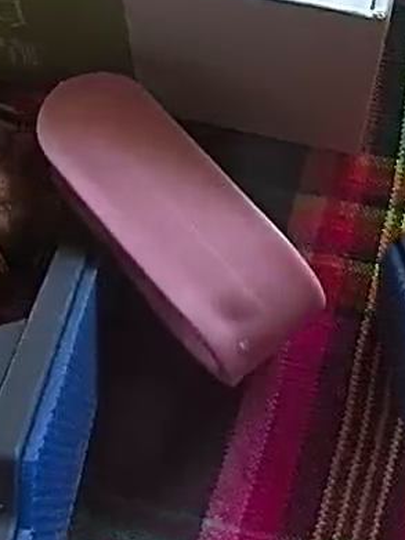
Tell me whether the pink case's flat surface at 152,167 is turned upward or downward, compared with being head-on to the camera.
up
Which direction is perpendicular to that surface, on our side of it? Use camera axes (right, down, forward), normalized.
(0.04, -0.39, -0.92)
